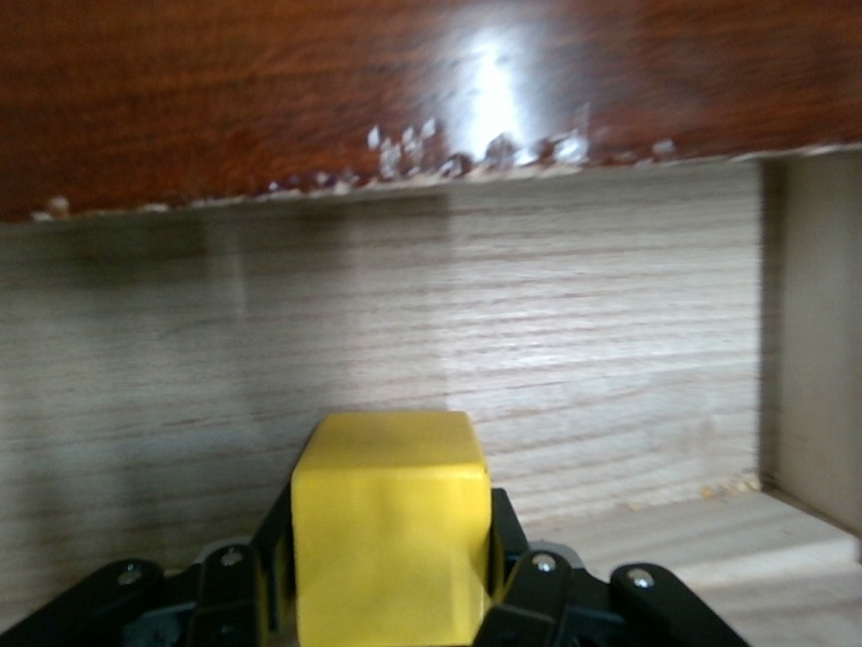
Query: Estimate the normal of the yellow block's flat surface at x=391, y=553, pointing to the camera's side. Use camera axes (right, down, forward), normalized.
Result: [0.05, 0.07, -1.00]
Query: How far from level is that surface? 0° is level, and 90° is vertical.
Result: 5°.
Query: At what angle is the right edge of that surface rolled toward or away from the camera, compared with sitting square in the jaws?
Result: Away by 3°.
